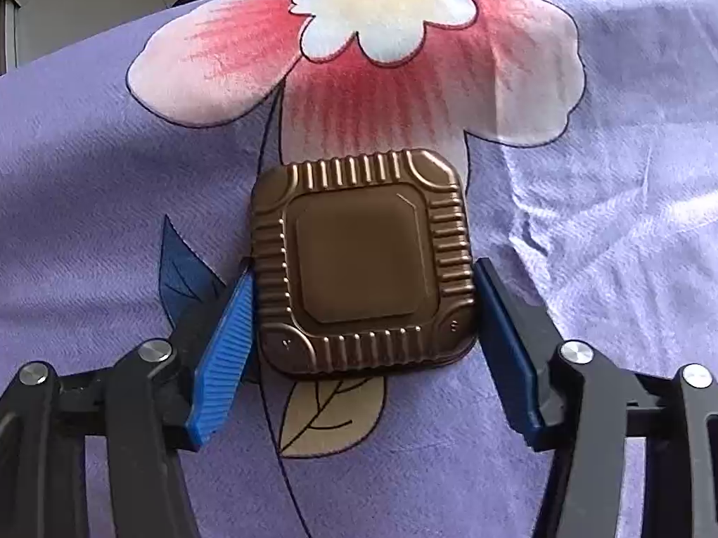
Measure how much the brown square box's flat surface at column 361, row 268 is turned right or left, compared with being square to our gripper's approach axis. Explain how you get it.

Normal (right, down, forward): (-0.07, -0.03, -1.00)
Fingers: (0.00, -0.49, 0.87)
Result: left by 5°

